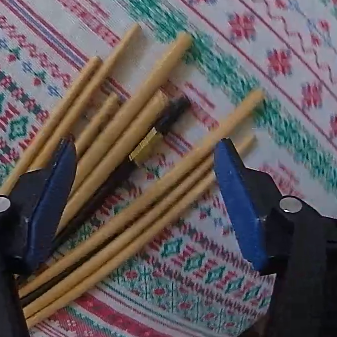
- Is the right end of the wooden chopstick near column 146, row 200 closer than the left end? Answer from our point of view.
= Yes.
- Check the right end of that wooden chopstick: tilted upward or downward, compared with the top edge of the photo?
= Up.
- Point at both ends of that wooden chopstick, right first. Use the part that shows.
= column 262, row 91 and column 19, row 293
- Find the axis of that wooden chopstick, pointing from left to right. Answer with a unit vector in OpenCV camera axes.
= [0.74, -0.67, -0.10]
